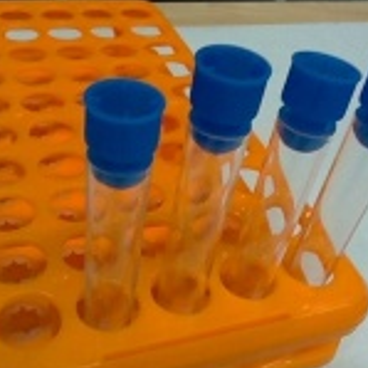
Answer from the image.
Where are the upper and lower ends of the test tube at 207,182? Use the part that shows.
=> 237,47 and 178,312
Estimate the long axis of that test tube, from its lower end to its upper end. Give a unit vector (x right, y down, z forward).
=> [0.13, -0.74, -0.66]
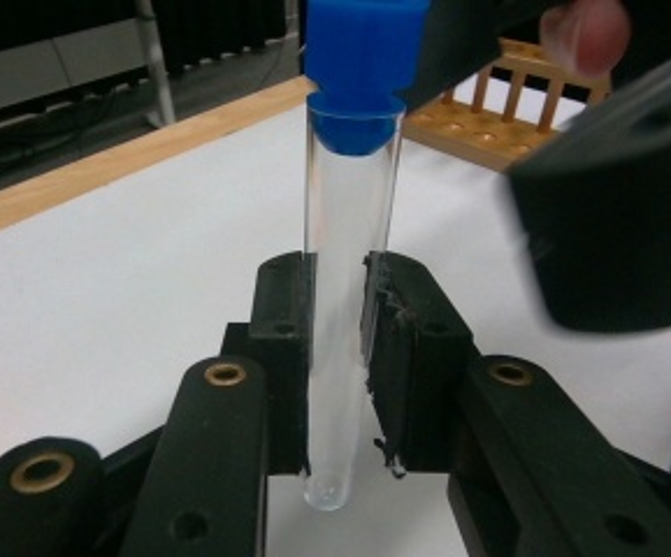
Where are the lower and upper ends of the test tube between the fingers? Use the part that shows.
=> 327,508 and 353,94
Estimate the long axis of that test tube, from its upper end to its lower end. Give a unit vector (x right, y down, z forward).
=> [-0.04, 0.83, 0.55]
